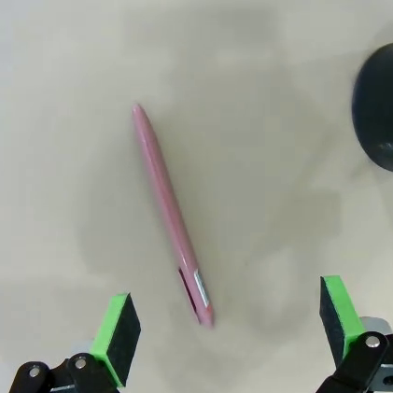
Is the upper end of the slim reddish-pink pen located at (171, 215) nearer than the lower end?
yes
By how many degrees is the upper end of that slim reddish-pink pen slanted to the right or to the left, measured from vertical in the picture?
18 deg left
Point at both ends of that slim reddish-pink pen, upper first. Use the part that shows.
(138, 103) and (209, 327)
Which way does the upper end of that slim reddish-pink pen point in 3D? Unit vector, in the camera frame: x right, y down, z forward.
(-0.26, -0.92, -0.29)
